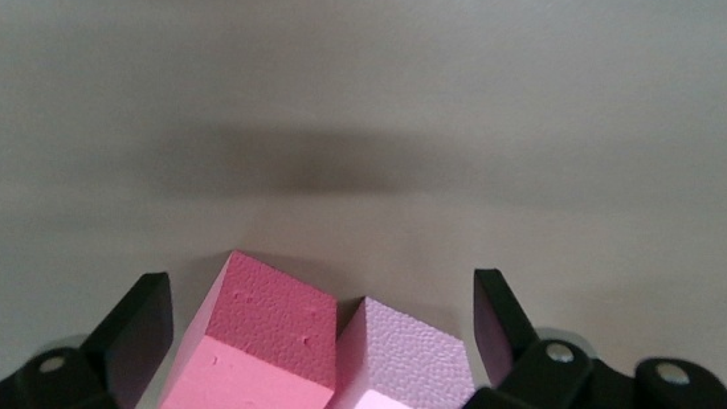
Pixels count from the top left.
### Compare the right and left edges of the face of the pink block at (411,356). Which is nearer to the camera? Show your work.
Normal (right, down, forward): (0.50, -0.74, -0.45)
Result: the left edge

